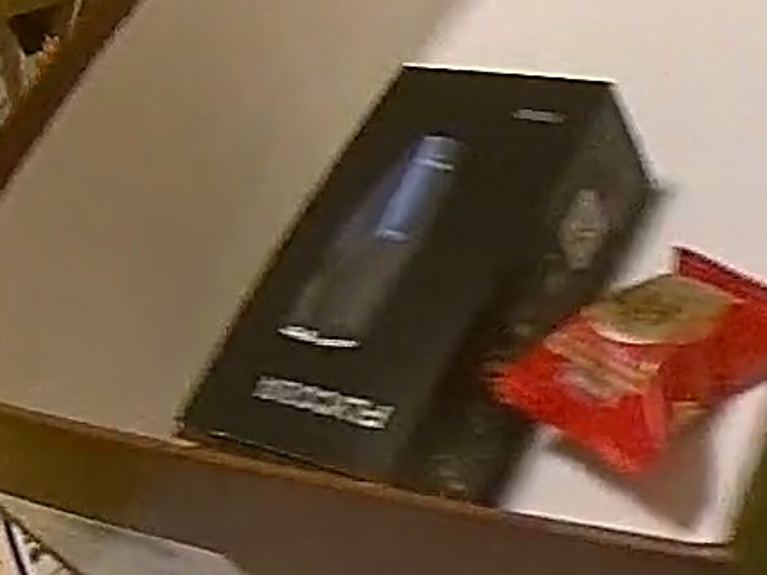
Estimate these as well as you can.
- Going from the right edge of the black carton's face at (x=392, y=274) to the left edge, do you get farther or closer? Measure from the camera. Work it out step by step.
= Normal (right, down, forward): [-0.42, -0.62, -0.66]
Result: Farther
